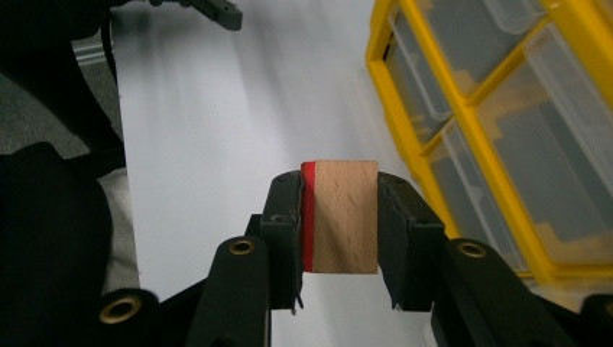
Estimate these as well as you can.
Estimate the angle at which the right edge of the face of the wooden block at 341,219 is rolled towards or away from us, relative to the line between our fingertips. 3° towards us
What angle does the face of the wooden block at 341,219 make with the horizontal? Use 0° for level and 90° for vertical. 13°
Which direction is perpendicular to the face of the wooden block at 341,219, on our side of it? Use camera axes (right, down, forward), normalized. (-0.04, -0.09, -0.99)
